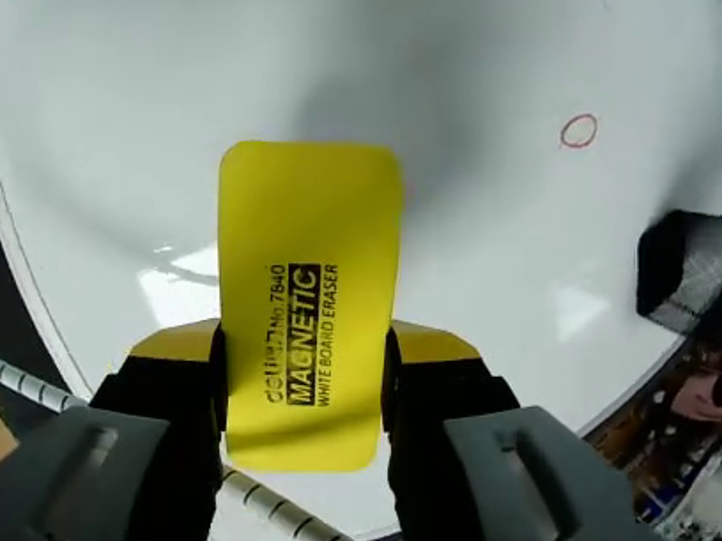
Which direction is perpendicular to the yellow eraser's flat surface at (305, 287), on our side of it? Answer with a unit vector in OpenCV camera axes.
x=0.20, y=0.18, z=-0.96
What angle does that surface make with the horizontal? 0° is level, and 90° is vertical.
6 degrees
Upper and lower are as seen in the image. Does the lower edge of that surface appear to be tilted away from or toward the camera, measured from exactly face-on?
Away from the camera
